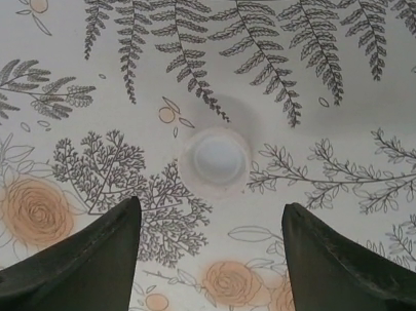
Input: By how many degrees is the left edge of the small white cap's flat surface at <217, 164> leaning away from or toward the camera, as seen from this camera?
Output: away by 10 degrees
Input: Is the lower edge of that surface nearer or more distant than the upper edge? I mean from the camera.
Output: more distant
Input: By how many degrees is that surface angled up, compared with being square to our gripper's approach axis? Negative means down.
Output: 32
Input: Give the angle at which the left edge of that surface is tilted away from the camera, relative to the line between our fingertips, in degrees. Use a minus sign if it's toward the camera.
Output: 10
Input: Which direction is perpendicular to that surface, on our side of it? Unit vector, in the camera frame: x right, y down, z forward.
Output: [-0.19, 0.30, -0.93]
